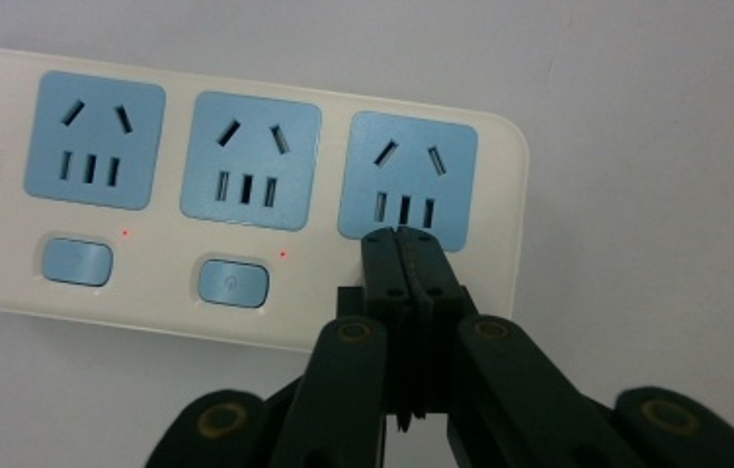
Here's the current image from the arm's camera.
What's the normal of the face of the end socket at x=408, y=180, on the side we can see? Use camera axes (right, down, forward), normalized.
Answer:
x=0.04, y=-0.04, z=-1.00
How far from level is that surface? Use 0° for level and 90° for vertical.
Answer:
1°
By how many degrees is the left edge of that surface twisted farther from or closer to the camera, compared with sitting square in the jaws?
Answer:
1° closer
